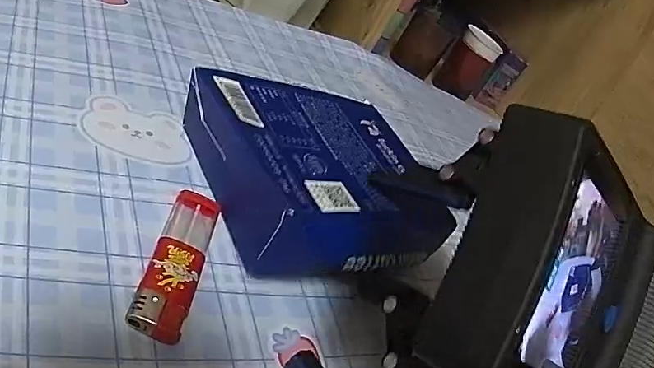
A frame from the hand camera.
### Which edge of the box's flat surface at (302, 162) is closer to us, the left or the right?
The left edge

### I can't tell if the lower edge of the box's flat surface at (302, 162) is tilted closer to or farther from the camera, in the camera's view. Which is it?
Closer to the camera

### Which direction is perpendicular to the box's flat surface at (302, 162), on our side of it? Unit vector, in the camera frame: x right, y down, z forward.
x=0.55, y=-0.65, z=-0.52

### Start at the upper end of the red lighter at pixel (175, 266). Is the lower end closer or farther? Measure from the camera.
Closer

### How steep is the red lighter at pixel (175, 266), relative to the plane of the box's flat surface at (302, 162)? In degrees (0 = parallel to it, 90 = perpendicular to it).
3°

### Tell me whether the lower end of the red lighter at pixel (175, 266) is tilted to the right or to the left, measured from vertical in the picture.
To the left

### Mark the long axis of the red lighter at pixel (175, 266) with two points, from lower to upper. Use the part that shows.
(148, 338) and (200, 194)

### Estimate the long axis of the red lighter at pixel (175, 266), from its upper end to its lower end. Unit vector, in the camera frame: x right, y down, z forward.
x=-0.01, y=0.57, z=-0.82

